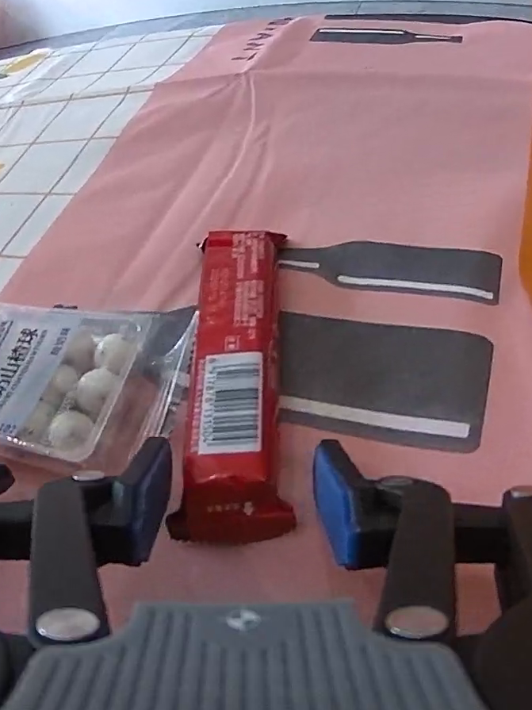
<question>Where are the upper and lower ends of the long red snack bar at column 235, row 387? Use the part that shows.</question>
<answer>column 241, row 230 and column 228, row 543</answer>
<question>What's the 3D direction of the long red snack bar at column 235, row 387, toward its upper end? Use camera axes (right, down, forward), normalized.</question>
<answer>x=0.00, y=-0.77, z=0.63</answer>
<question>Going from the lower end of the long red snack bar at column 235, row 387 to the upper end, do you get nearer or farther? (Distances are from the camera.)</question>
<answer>Farther.</answer>
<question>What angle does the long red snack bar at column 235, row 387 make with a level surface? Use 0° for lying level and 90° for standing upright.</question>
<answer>2 degrees.</answer>
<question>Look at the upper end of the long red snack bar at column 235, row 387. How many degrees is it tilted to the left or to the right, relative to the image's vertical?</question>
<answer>Right by 2 degrees.</answer>
